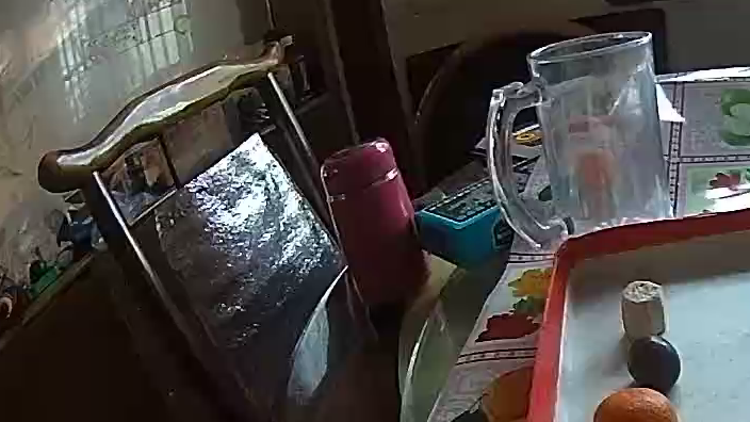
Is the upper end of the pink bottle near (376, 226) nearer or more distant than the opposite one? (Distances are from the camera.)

Nearer

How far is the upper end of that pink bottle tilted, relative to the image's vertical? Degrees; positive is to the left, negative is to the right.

17

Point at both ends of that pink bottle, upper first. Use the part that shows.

(354, 145) and (402, 306)

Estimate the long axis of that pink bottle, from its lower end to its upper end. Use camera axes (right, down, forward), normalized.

[-0.32, -0.94, -0.13]

